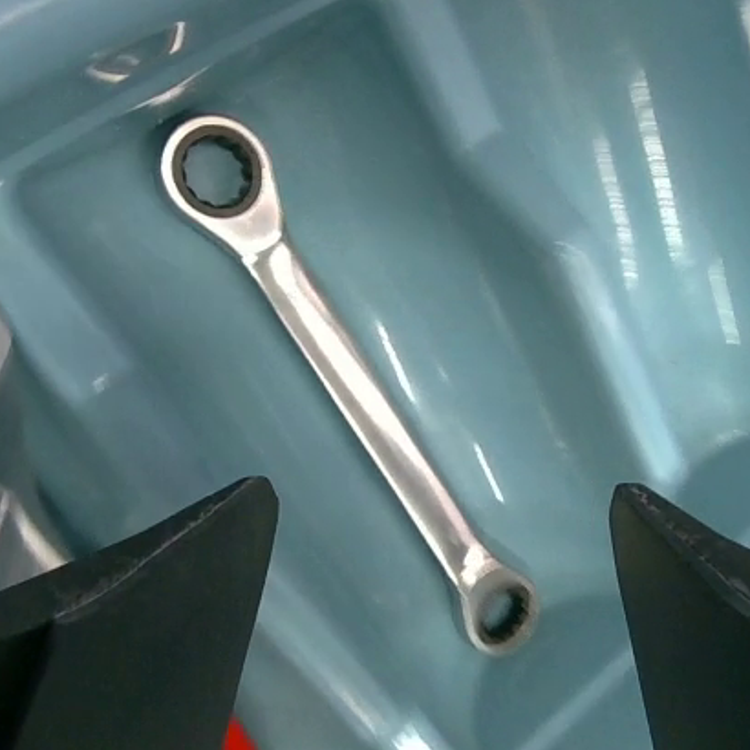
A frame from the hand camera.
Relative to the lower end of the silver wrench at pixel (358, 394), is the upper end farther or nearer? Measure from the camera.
nearer
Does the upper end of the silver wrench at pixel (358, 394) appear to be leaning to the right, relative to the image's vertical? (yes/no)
no
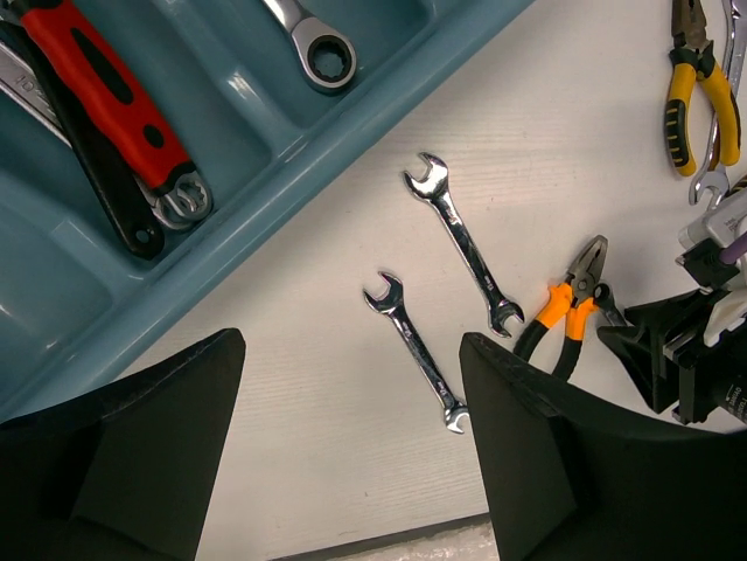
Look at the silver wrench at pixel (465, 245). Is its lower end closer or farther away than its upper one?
farther away
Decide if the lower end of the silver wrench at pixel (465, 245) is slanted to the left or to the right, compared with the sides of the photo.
to the right
